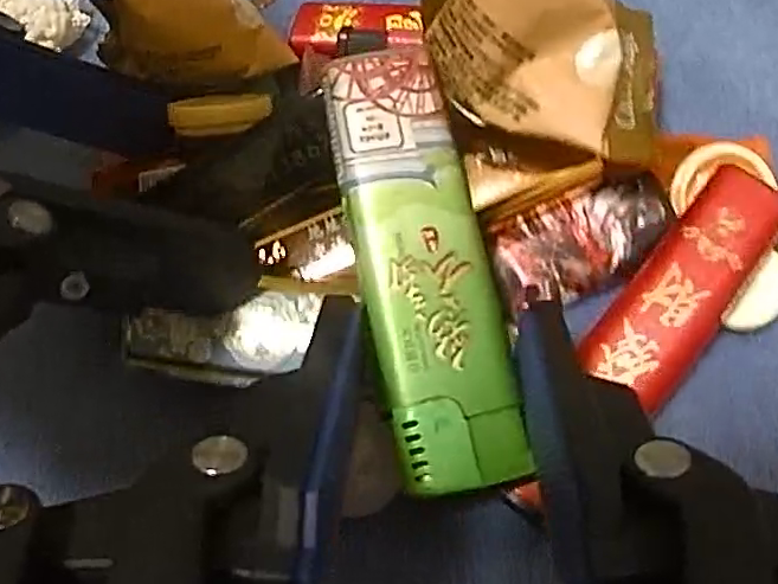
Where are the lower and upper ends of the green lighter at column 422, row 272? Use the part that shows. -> column 470, row 491 and column 377, row 51
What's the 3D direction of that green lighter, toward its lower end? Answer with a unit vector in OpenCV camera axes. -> [0.18, 0.96, -0.23]
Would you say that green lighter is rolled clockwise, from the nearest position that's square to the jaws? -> Nope.
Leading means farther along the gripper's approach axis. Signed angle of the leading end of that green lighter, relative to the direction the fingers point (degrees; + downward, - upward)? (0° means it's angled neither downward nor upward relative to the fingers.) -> -49
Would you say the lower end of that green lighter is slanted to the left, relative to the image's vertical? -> Nope.
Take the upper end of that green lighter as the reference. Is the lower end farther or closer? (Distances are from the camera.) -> Closer.
